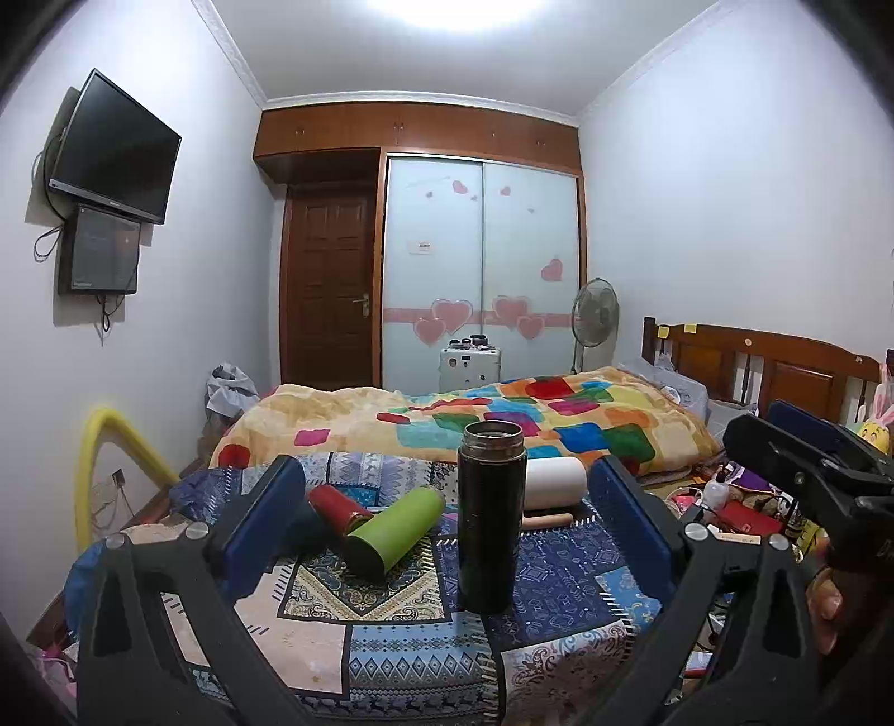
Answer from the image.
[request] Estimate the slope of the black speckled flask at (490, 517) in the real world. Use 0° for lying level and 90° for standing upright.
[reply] 88°.
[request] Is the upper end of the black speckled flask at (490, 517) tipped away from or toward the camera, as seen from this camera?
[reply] Toward.
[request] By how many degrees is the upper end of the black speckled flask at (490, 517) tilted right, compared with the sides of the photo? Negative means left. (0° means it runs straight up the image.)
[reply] 3
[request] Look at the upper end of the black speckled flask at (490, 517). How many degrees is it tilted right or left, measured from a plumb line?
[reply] Left by 1°.
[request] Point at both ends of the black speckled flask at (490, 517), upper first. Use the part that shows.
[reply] (493, 420) and (484, 614)
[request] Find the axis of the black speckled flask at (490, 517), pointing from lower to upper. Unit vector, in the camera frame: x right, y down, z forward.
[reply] (-0.01, -1.00, -0.08)
